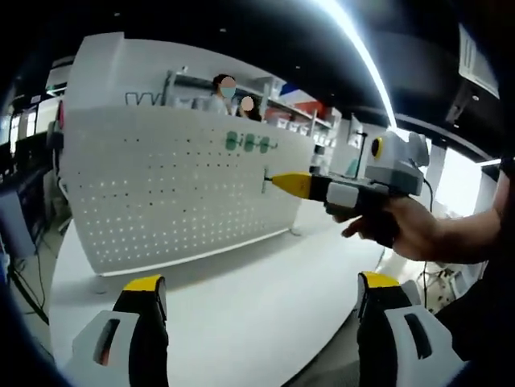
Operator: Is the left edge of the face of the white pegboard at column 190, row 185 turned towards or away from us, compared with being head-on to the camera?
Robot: Towards us
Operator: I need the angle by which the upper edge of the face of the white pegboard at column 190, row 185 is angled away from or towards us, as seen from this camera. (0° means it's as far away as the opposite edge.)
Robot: 20° towards us
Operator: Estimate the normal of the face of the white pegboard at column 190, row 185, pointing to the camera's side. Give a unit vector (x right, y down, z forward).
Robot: [0.62, 0.36, -0.69]
